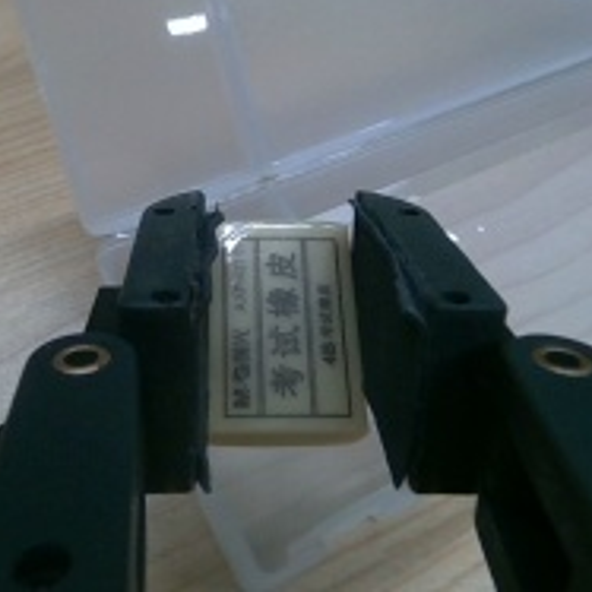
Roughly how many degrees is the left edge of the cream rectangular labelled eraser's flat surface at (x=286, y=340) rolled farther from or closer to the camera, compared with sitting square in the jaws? Closer by 2 deg
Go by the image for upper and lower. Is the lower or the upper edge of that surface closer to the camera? Lower
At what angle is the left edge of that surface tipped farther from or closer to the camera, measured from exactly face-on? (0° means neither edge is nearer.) Closer by 8 deg
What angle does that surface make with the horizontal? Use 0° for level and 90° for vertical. 4 deg
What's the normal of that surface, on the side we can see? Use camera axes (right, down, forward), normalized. [0.13, -0.48, -0.87]
